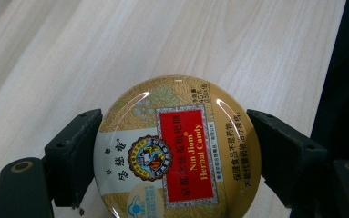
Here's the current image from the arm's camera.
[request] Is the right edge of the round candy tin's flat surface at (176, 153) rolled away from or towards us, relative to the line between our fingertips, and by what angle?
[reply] away from us by 1 degree
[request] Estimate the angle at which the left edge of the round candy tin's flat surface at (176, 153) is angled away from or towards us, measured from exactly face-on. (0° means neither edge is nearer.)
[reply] towards us by 6 degrees
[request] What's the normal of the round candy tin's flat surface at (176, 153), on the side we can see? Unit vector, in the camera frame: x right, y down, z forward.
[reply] [0.10, -0.16, -0.98]
